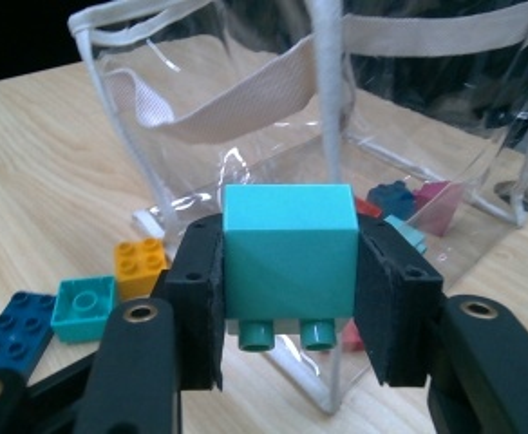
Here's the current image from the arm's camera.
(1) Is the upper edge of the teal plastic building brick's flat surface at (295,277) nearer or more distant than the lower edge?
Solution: nearer
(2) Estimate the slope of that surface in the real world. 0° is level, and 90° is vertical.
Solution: 59°
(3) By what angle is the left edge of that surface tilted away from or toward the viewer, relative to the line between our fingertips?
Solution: 0°
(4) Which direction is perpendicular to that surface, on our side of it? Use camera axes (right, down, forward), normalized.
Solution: (0.03, 0.18, -0.98)
